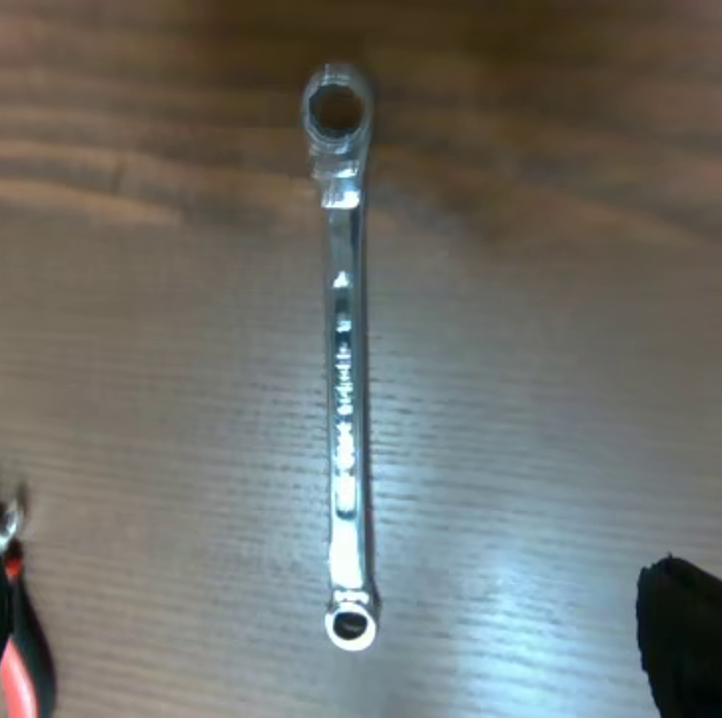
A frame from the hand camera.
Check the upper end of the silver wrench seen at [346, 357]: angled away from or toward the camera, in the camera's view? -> Toward.
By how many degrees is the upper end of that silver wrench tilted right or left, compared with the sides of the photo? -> Left by 1°.
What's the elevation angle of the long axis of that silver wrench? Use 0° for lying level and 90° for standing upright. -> 2°.
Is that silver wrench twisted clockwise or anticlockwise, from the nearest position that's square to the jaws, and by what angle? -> Anticlockwise by 2°.
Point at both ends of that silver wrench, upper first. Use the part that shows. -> [340, 64] and [352, 649]
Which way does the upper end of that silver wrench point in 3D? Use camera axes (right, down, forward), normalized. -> x=-0.02, y=-0.97, z=-0.24
